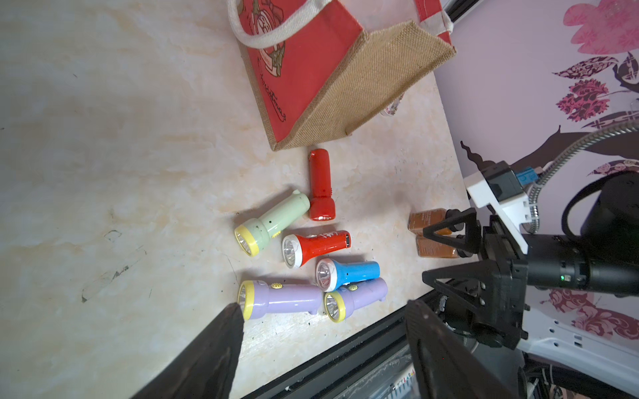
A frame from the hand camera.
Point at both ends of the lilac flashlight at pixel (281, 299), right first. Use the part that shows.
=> (323, 299) and (237, 299)
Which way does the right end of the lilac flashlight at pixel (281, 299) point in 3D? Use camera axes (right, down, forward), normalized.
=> [0.80, 0.23, 0.55]
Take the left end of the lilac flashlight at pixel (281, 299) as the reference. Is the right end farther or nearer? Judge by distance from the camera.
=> farther
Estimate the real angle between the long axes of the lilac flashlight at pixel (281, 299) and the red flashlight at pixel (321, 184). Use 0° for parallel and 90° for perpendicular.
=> 84 degrees
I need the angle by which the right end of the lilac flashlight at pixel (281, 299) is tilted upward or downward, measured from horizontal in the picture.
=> 0 degrees
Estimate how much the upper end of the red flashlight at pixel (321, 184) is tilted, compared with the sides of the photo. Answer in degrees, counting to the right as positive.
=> -4
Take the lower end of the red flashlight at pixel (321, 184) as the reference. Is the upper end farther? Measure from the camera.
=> yes
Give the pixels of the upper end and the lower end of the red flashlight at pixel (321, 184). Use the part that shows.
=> (318, 149) and (323, 220)
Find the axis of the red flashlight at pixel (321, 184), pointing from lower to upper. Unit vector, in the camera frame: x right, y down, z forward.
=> [-0.06, -0.95, 0.30]
